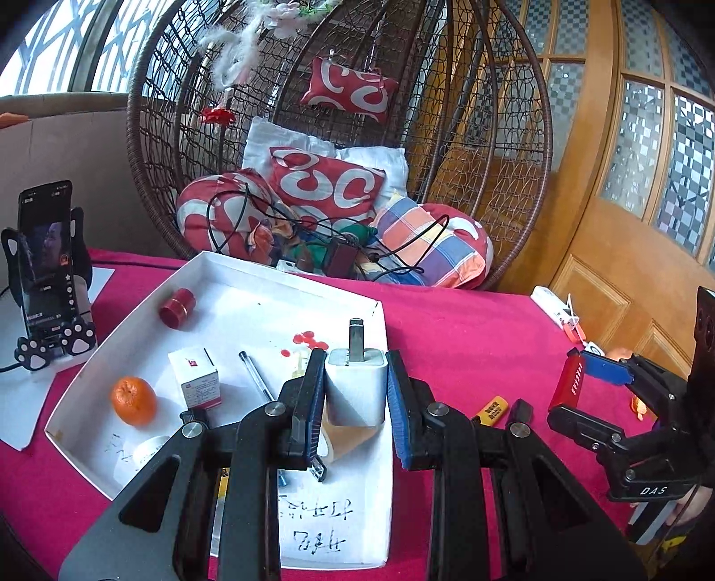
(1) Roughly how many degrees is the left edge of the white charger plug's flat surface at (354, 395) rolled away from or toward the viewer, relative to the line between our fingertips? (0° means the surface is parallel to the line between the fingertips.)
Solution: Away by 1°.
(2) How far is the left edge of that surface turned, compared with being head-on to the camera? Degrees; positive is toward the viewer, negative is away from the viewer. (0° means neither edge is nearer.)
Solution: 0
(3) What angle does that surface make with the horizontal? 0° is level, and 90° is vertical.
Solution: 62°.
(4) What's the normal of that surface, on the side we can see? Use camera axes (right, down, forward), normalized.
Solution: (0.01, 0.04, -1.00)
